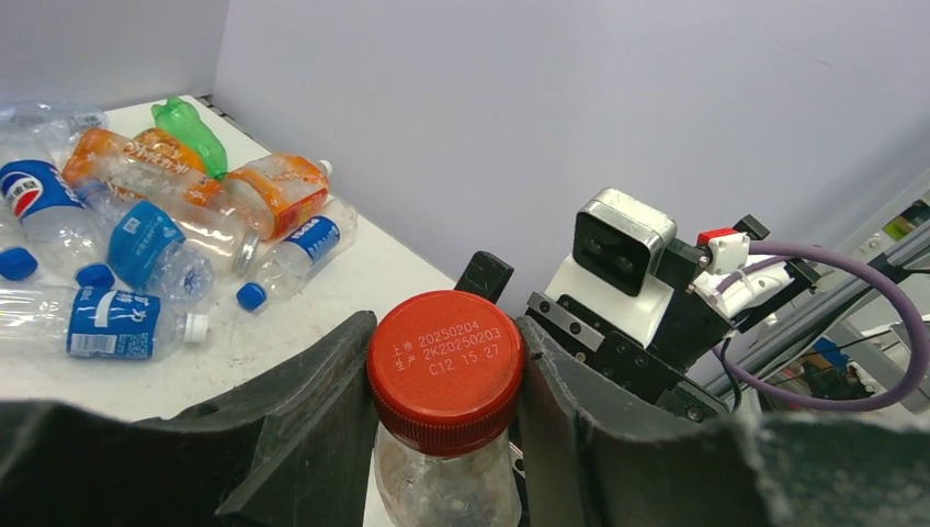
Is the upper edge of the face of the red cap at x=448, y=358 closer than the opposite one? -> No
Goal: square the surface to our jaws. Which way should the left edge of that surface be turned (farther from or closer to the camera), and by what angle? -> Turn it farther from the camera by 1°
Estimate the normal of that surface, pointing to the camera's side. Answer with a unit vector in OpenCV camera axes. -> (0.01, -0.65, -0.76)
